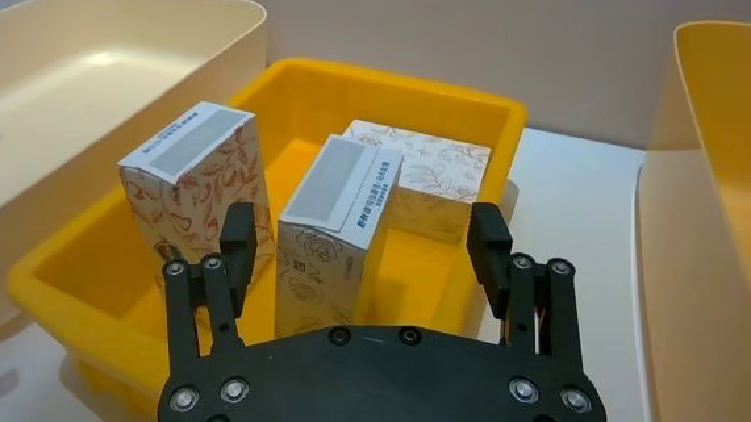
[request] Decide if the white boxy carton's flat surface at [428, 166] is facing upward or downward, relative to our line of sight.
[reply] up
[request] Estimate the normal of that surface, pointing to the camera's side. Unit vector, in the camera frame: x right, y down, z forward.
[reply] (0.03, -0.74, -0.67)
